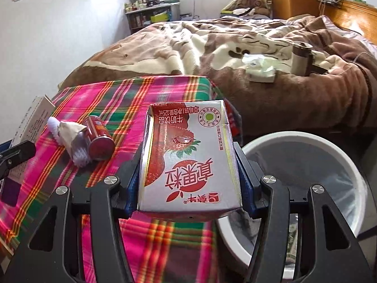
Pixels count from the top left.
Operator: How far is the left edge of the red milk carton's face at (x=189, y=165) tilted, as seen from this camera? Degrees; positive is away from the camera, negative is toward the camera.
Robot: 3
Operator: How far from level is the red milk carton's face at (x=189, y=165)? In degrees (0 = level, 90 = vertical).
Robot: 12°.
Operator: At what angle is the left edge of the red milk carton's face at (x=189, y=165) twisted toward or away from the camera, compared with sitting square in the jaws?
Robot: Away from the camera by 4°.
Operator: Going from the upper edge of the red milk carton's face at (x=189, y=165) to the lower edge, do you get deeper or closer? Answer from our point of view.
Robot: Closer.
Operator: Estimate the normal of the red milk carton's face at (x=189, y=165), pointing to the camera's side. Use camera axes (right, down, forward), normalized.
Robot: x=-0.06, y=-0.52, z=-0.85
